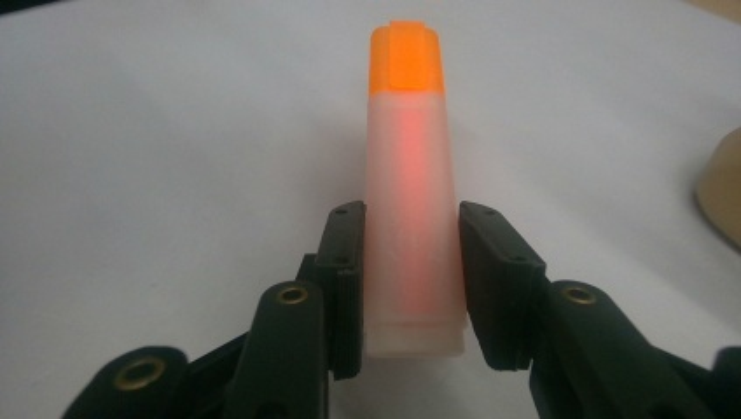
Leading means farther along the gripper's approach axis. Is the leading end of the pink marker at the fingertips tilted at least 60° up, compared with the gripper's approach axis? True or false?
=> False
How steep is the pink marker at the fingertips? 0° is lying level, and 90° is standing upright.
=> 13°
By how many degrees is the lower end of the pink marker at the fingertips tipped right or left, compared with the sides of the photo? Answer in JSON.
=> {"direction": "right", "degrees": 1}
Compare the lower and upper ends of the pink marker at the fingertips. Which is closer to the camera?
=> The lower end
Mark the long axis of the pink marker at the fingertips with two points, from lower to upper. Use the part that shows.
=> (413, 355) and (409, 20)
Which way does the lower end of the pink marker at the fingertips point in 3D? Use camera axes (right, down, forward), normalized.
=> (-0.03, 0.93, -0.37)
